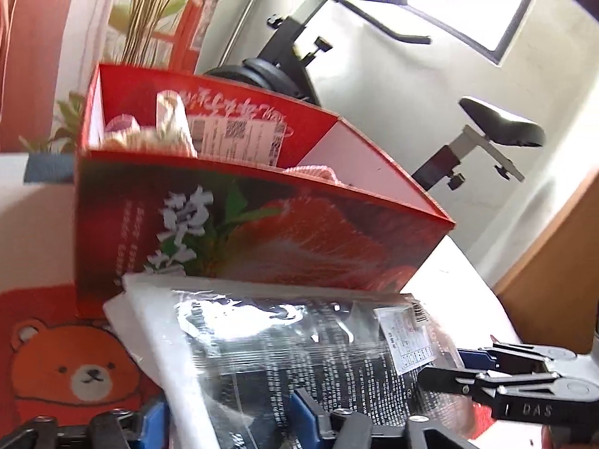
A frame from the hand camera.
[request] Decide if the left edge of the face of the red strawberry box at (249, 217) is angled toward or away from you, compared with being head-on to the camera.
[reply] toward me
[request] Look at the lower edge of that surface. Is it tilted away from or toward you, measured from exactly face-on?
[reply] away from me
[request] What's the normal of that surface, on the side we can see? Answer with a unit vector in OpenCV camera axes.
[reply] (0.40, 0.62, -0.68)
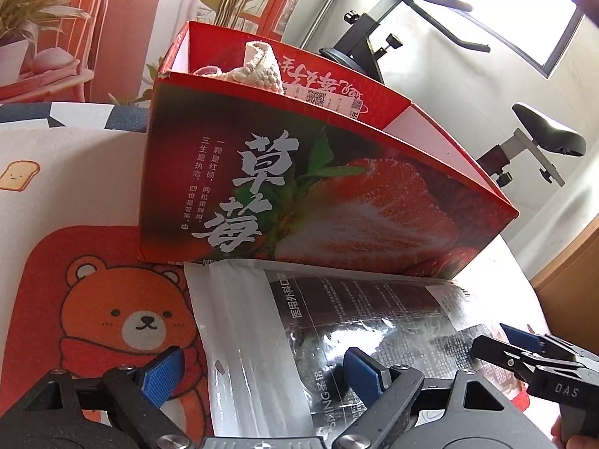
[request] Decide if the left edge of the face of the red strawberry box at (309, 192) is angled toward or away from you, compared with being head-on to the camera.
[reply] toward me
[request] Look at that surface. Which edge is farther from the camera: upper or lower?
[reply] the lower edge
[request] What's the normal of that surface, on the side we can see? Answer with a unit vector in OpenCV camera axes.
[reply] (0.22, 0.70, -0.68)
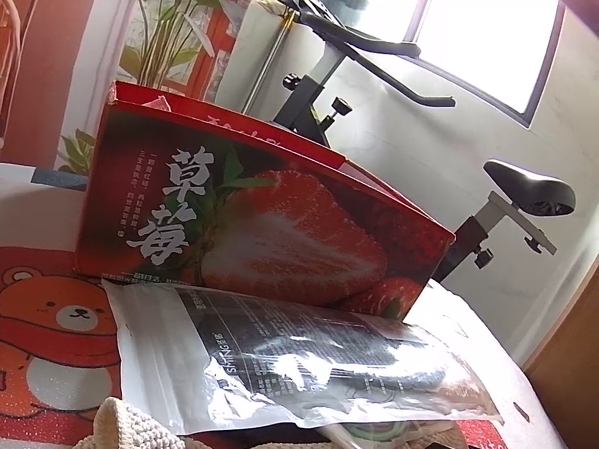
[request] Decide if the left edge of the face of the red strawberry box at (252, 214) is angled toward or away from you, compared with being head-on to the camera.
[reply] toward me
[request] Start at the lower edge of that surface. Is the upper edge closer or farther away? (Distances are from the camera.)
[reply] closer
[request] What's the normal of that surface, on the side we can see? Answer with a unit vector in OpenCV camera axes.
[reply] (0.35, 0.41, -0.84)
